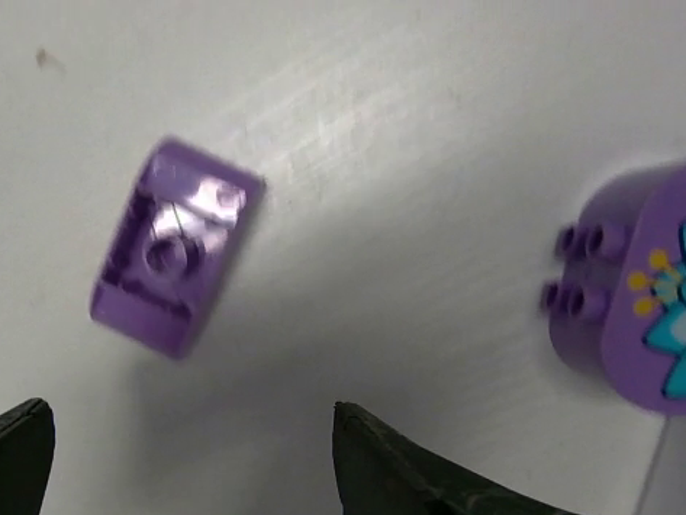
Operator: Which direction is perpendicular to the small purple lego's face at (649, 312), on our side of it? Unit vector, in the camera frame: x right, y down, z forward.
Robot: [0.02, 0.05, -1.00]
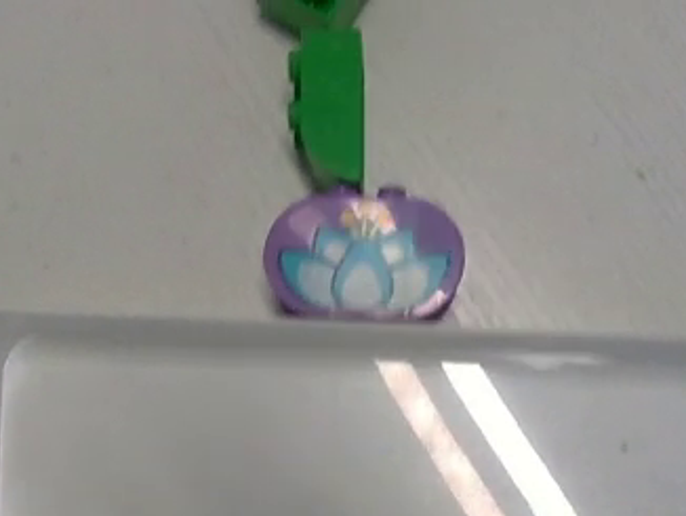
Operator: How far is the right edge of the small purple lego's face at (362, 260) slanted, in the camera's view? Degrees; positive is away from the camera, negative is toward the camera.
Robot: -2
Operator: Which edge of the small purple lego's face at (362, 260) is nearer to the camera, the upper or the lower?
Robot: lower
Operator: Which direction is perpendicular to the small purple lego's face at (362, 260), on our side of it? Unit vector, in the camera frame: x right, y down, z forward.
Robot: [-0.05, -0.27, -0.96]
